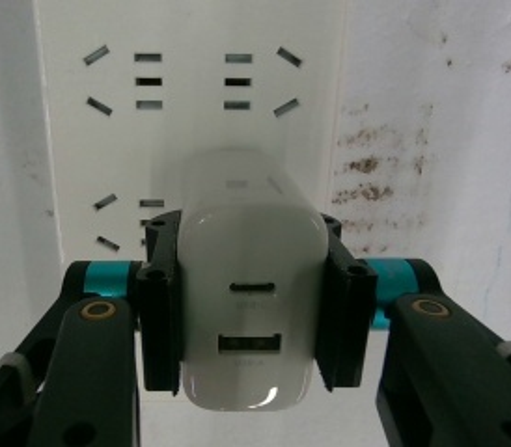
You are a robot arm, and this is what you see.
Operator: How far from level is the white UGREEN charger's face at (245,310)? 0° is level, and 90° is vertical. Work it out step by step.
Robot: Normal (right, down, forward): x=0.15, y=0.33, z=-0.93
Up: x=0.15, y=0.31, z=-0.94
Result: 1°.
